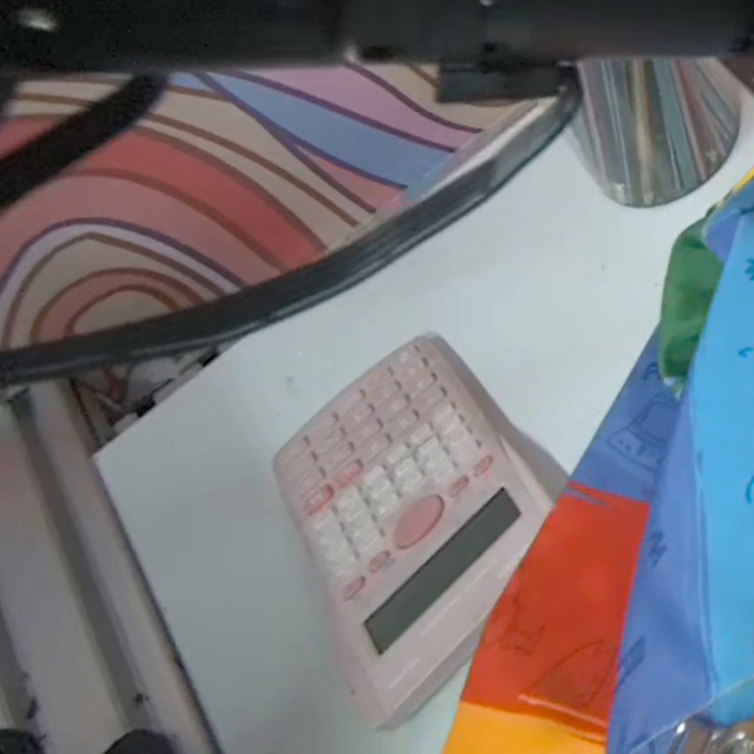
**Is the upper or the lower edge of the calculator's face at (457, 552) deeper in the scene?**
upper

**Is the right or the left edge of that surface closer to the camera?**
right

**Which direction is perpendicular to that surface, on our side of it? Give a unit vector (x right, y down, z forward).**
(-0.56, -0.45, -0.69)

